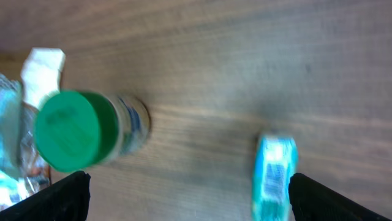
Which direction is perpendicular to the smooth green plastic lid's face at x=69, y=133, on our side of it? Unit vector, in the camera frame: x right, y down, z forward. (-0.24, 0.01, -0.97)
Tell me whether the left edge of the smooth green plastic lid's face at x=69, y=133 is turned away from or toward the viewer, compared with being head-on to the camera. Away.
